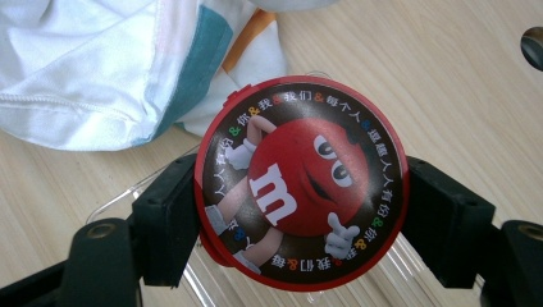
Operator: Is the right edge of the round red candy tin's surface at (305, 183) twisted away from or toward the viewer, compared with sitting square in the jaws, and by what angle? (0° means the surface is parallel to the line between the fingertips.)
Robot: 1° away from the viewer
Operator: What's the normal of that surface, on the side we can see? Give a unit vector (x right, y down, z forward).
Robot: [0.02, -0.05, -1.00]
